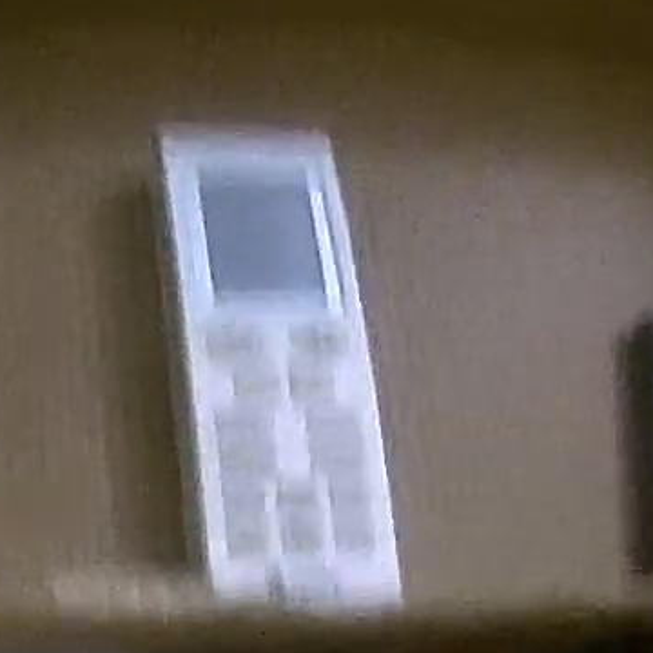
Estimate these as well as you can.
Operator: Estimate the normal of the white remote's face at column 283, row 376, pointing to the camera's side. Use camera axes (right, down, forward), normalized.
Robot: [0.26, -0.40, -0.88]
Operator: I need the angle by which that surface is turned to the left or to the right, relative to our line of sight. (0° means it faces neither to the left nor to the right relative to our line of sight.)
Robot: right by 14 degrees
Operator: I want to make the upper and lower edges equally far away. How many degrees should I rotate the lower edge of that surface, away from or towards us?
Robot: turn it away from us by 22 degrees
